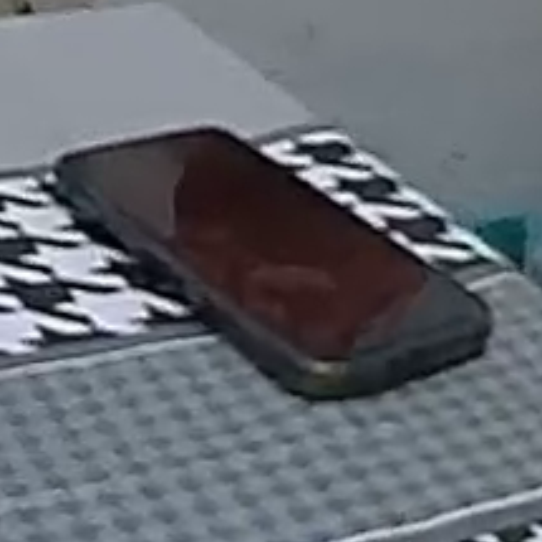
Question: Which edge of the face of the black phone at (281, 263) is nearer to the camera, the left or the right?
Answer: left

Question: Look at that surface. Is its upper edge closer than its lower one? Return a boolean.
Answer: false

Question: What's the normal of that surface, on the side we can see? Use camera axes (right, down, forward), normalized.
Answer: x=0.09, y=-0.88, z=-0.47

